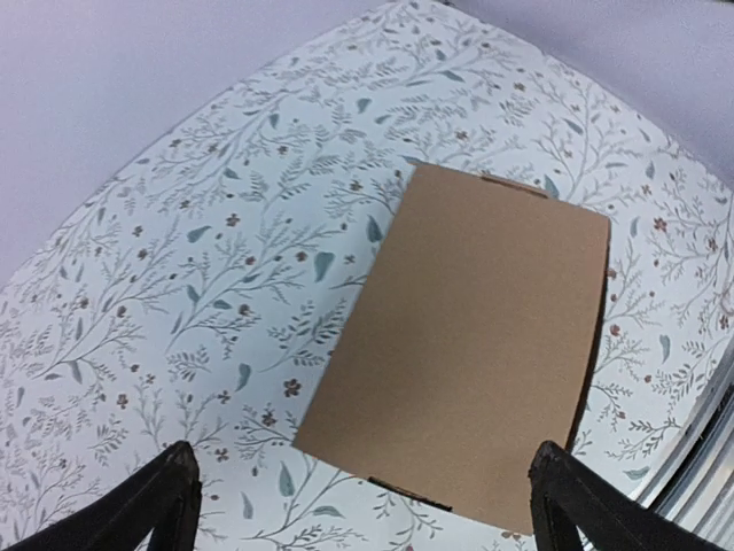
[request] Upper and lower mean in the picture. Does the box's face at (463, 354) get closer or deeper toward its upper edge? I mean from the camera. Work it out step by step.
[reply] Normal (right, down, forward): [-0.15, -0.40, -0.90]
Result: Deeper.
